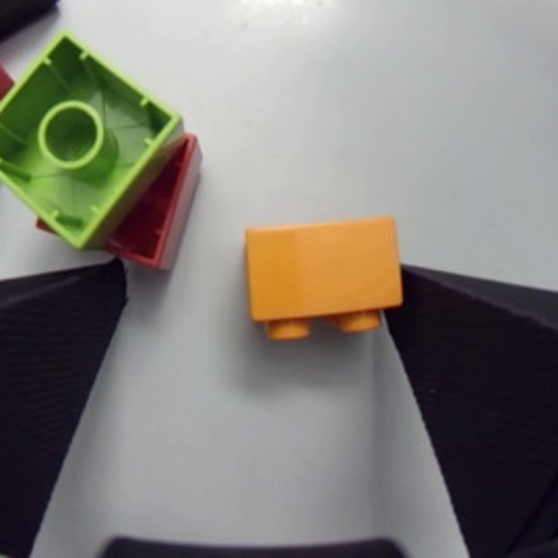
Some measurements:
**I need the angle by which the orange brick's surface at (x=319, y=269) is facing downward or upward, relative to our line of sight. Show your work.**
Normal (right, down, forward): [0.07, -0.01, -1.00]
Result: Up by 2 degrees.

